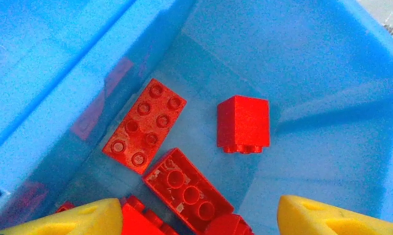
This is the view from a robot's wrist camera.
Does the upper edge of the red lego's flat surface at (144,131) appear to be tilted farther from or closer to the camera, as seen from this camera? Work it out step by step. Normal (right, down, forward): (0.35, -0.23, -0.91)
Result: farther from the camera
